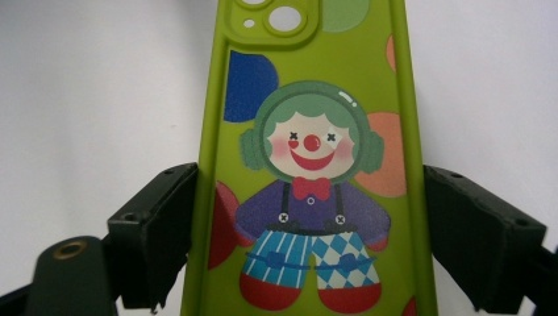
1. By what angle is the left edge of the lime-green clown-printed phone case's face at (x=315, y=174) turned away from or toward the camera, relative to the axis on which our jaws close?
away by 3°
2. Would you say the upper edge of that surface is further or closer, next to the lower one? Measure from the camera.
further
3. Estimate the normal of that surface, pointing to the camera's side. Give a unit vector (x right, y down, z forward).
(-0.04, -0.22, -0.97)
